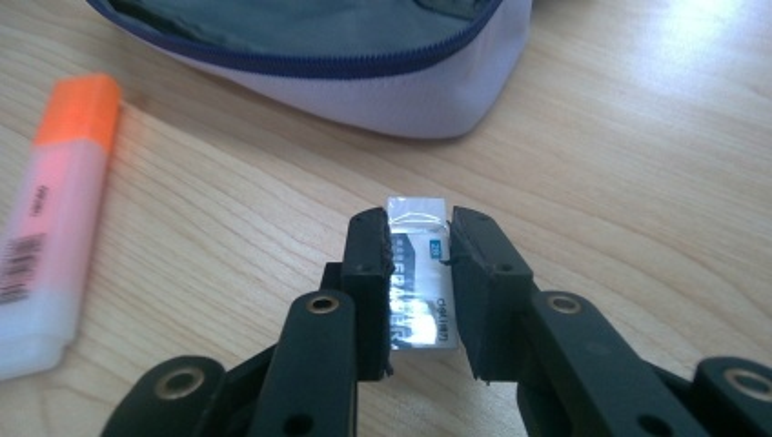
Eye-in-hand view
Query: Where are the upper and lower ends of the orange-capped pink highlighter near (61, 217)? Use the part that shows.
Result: (92, 70) and (26, 377)
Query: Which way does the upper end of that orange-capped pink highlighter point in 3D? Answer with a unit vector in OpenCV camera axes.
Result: [-0.27, -0.81, 0.52]
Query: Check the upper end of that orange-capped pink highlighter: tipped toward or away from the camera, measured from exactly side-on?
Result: Away.
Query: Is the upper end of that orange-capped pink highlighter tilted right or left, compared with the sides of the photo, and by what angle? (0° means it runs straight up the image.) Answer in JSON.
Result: {"direction": "right", "degrees": 12}
